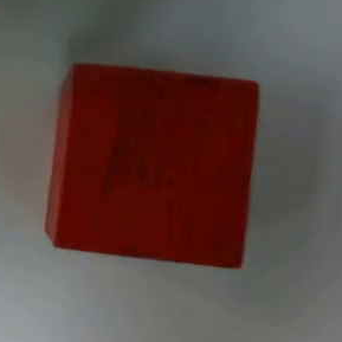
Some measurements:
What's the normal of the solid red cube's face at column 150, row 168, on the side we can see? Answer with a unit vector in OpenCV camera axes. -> (0.19, -0.02, -0.98)
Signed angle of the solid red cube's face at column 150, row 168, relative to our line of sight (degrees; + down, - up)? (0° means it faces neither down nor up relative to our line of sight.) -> -1
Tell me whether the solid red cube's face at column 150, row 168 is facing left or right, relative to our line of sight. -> Right.
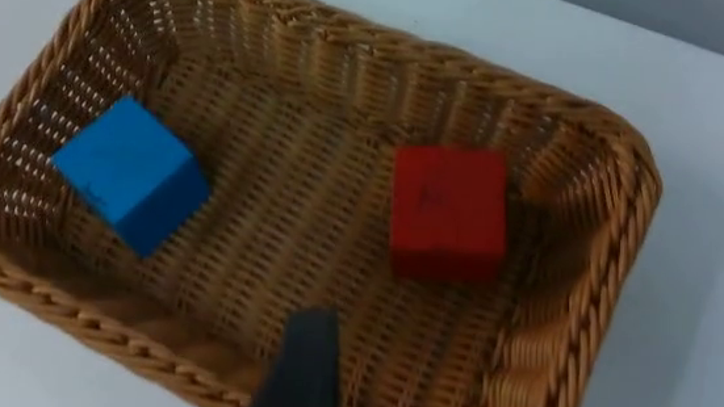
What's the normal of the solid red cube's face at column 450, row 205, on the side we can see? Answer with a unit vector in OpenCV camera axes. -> (-0.06, -0.35, -0.94)
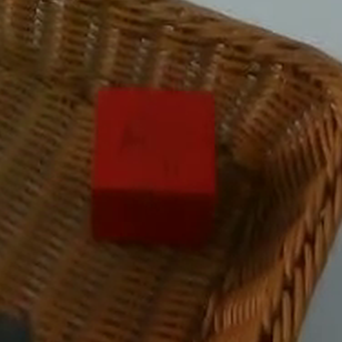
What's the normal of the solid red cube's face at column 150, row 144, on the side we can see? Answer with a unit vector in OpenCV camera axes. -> (0.06, -0.49, -0.87)
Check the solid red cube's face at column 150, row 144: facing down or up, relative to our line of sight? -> Up.
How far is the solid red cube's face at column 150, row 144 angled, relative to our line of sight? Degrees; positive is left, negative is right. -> -3
